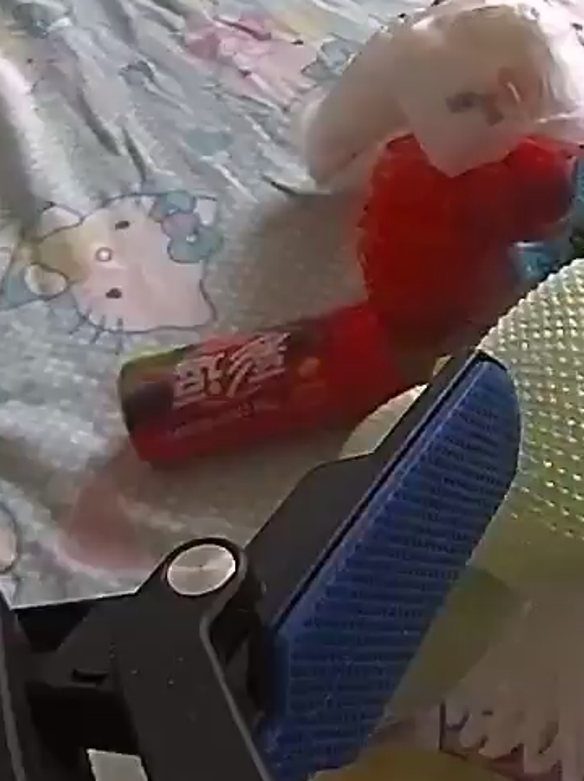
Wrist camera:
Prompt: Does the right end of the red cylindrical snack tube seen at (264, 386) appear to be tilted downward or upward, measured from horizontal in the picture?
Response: Up.

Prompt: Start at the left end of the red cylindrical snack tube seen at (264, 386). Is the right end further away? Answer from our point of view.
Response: Nope.

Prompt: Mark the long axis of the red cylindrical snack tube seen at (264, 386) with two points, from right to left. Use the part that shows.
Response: (407, 350) and (124, 419)

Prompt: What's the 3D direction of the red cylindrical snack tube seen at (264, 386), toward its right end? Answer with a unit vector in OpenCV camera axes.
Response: x=0.96, y=-0.26, z=-0.11

